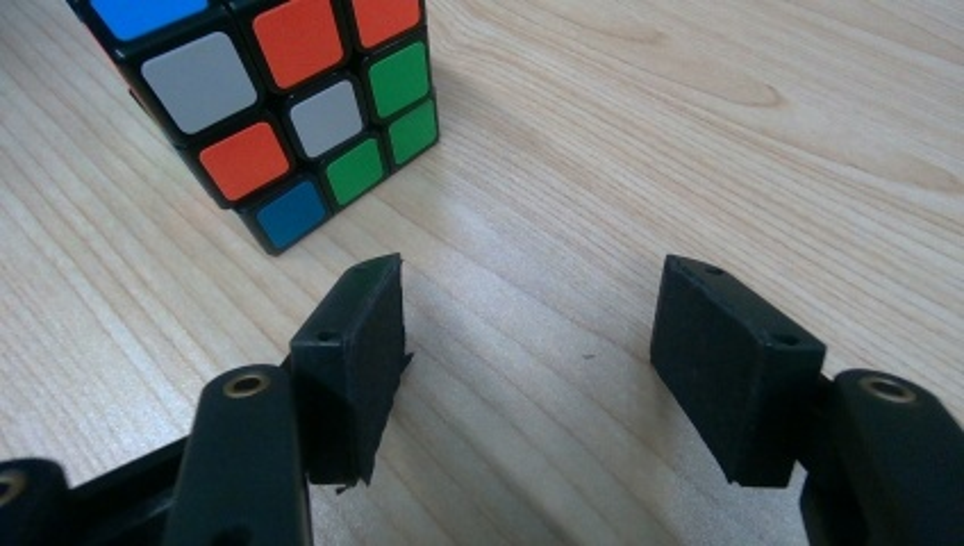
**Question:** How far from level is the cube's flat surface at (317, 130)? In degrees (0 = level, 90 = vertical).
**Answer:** 85 degrees

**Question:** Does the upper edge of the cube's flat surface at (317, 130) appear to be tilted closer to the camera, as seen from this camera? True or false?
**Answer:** True

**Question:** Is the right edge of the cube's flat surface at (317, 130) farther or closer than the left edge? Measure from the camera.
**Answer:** Farther

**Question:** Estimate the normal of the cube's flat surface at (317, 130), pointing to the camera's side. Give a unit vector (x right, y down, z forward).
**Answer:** (0.70, 0.56, -0.43)

